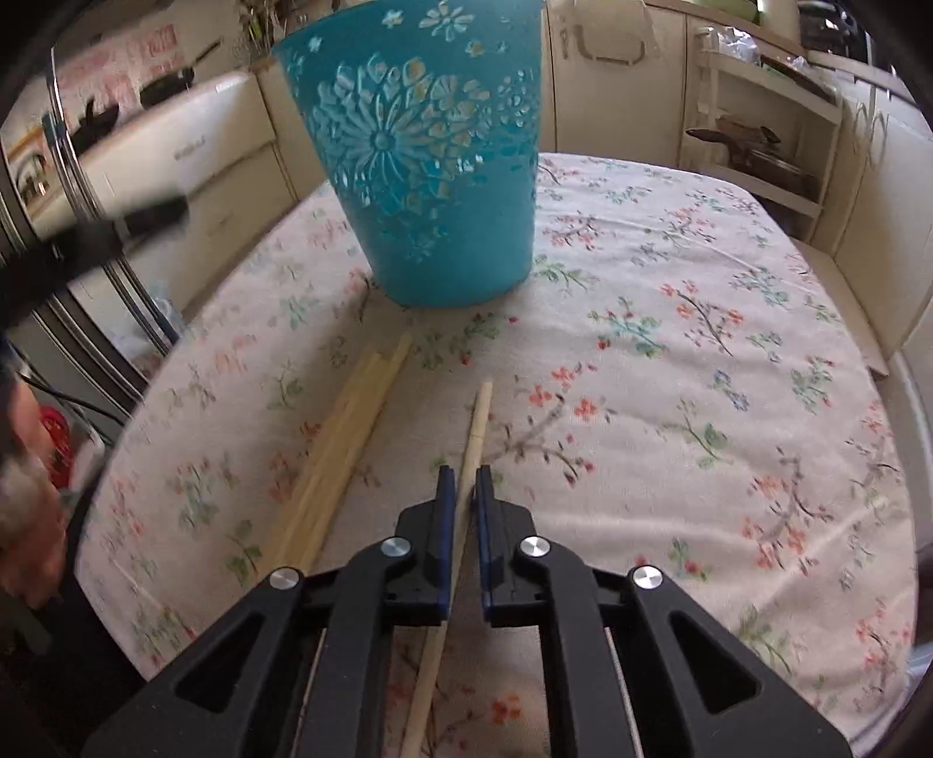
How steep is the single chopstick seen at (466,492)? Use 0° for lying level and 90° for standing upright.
1 deg

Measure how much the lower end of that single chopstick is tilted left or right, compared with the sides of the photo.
left by 9 deg

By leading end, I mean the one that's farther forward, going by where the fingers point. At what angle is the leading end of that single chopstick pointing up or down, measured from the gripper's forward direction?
up by 39 deg

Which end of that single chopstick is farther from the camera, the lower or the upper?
the upper end

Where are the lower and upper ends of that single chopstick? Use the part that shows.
(447,605) and (484,378)

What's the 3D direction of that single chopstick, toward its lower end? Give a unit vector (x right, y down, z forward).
[-0.15, 0.78, -0.61]

